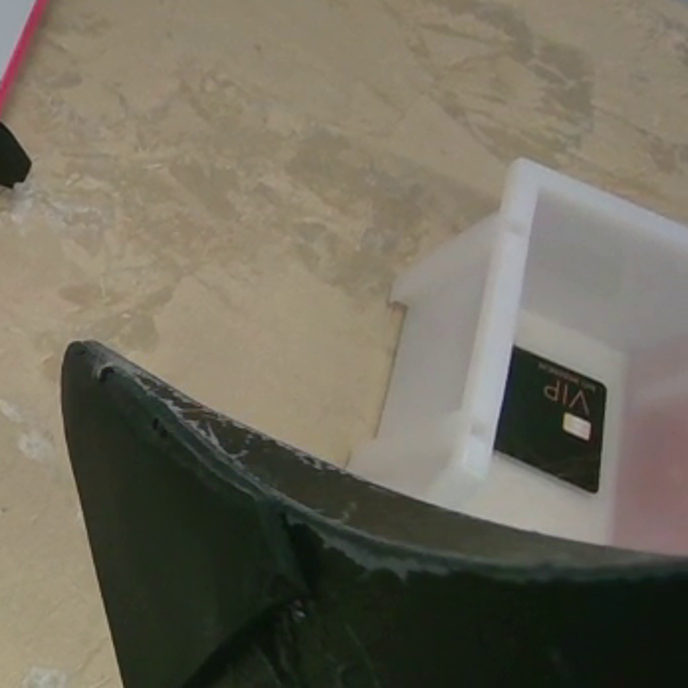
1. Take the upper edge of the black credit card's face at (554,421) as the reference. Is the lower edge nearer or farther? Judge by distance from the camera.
Nearer.
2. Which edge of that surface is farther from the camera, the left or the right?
The right edge.
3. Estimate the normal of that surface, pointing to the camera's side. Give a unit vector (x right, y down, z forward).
x=0.51, y=-0.30, z=-0.81
